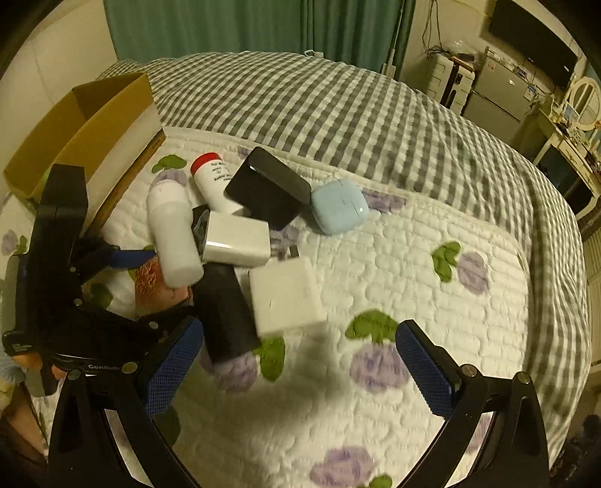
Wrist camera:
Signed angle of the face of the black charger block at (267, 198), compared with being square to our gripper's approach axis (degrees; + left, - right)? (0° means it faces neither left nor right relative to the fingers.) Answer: 5
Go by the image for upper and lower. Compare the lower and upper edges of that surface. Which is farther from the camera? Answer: lower
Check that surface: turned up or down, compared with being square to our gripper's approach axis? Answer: down
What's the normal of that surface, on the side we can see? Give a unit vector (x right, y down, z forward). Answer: x=-0.08, y=0.67, z=-0.74
